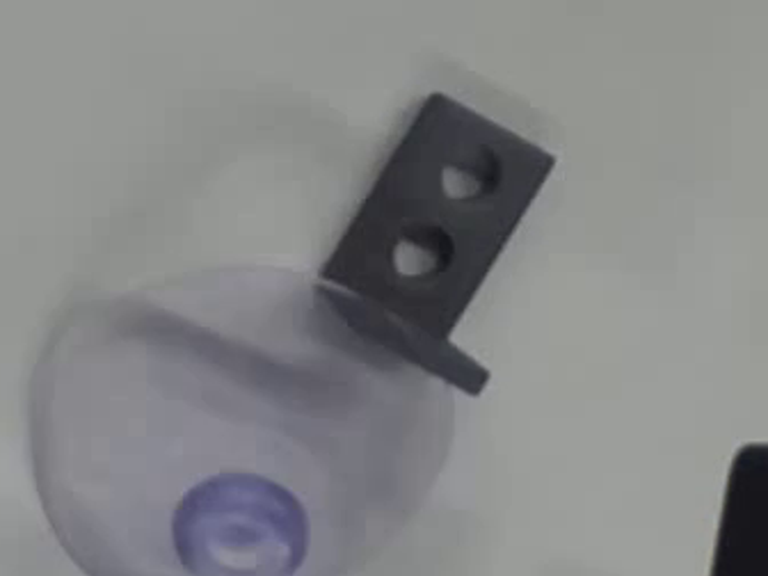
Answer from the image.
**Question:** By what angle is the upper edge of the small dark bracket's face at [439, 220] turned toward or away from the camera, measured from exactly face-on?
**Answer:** 4° toward

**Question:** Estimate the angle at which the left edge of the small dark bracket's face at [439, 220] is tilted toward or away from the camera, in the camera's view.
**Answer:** 17° toward

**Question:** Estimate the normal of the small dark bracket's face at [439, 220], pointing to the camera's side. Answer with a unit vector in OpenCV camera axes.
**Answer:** [0.26, 0.12, -0.96]

